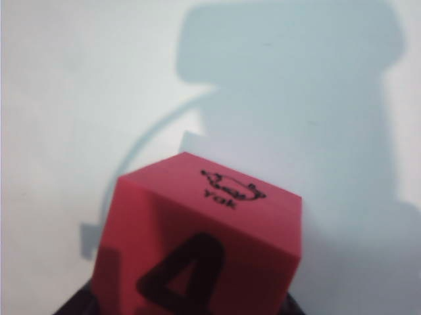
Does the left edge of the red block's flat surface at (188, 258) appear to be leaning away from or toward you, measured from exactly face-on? Away.
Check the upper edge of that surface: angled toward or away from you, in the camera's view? Toward.
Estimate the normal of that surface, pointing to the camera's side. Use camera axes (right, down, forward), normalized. x=-0.24, y=0.14, z=-0.96
